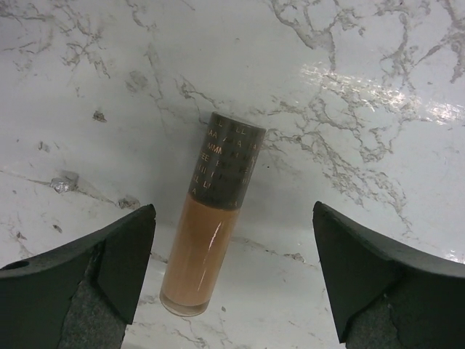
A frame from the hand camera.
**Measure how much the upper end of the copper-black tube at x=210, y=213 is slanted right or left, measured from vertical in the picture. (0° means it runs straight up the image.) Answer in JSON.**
{"direction": "right", "degrees": 17}

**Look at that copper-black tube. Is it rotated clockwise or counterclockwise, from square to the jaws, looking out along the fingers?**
Clockwise.

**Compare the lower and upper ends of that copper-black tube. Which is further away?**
Lower.

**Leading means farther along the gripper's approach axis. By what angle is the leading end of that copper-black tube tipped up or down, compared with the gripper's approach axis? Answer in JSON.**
{"direction": "up", "degrees": 53}

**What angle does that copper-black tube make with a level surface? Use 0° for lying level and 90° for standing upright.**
1 degree.

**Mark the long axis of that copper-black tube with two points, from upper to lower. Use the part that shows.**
x=240, y=120 and x=178, y=315

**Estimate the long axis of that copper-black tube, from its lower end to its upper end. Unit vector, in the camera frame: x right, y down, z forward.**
[0.30, -0.93, -0.22]

